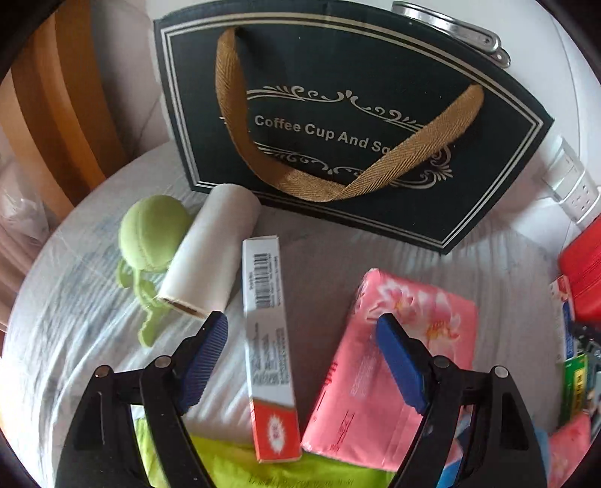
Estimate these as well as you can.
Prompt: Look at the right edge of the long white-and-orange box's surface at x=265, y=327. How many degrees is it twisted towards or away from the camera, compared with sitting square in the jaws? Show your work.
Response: Normal (right, down, forward): x=0.01, y=-0.50, z=-0.86
Line between the fingertips: x=1.00, y=0.01, z=0.02
Result: 0°

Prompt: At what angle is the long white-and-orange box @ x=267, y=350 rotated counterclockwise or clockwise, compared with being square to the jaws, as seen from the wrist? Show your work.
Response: Ends: upper x=260, y=235; lower x=281, y=462
Axis, lower to upper (right, down, forward): x=-0.12, y=-0.86, z=0.50
Fingers: x=-0.01, y=-0.22, z=0.97
Result: counterclockwise by 9°

